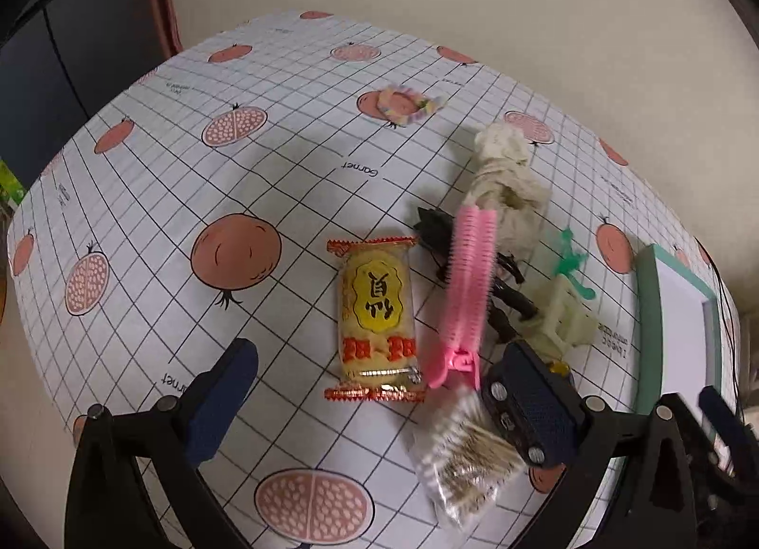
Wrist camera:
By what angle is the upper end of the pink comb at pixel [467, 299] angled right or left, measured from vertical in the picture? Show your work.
Ends: upper [475, 205]; lower [451, 391]
Result: 7 deg right
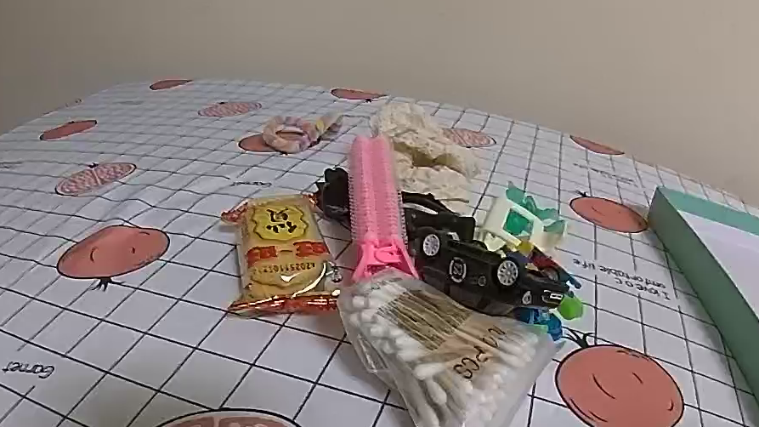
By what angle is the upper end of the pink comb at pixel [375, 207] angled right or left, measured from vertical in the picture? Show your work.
Ends: upper [364, 134]; lower [385, 280]
Result: 8 deg left
